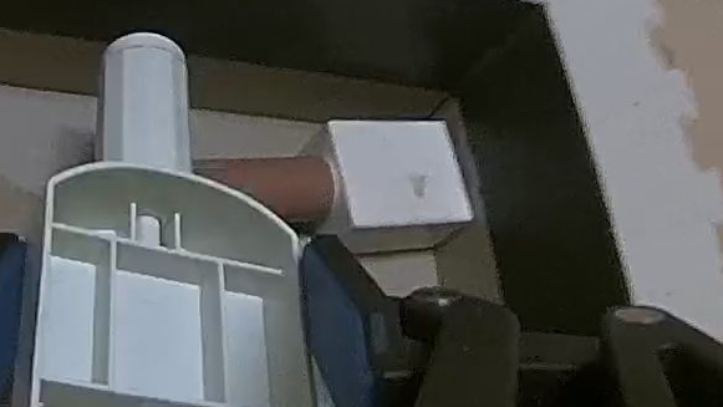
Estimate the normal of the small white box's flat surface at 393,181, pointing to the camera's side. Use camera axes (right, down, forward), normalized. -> [0.47, -0.37, -0.80]
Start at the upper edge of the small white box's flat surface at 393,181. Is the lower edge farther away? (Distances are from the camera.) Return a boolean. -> False
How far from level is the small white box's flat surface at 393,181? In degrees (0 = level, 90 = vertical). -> 2 deg
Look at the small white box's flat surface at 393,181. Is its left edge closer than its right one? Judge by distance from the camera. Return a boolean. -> True
